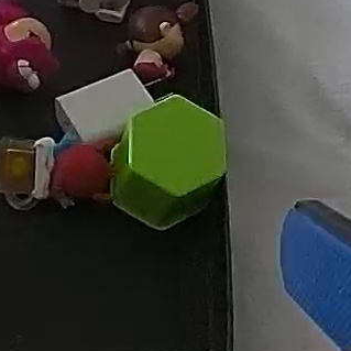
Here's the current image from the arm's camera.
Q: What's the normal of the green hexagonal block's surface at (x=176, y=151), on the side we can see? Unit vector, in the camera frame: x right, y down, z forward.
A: x=0.19, y=-0.35, z=-0.92
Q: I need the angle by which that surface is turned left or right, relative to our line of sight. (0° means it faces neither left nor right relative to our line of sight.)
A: 12° right.
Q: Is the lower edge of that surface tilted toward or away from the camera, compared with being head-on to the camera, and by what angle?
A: 23° toward.
